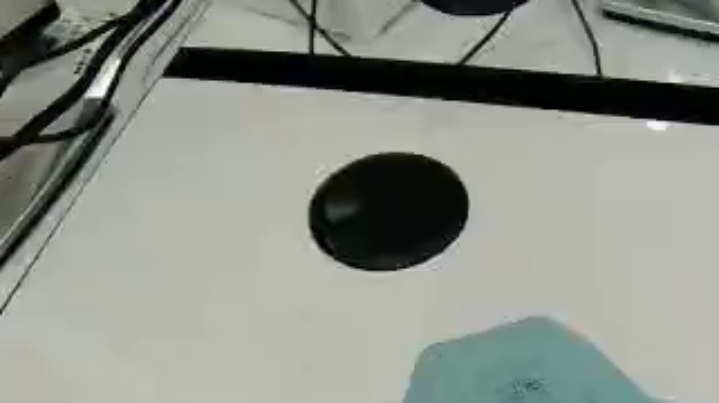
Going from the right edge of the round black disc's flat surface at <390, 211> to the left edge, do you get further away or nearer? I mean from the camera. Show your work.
Normal (right, down, forward): (-0.23, -0.76, -0.61)
Result: further away
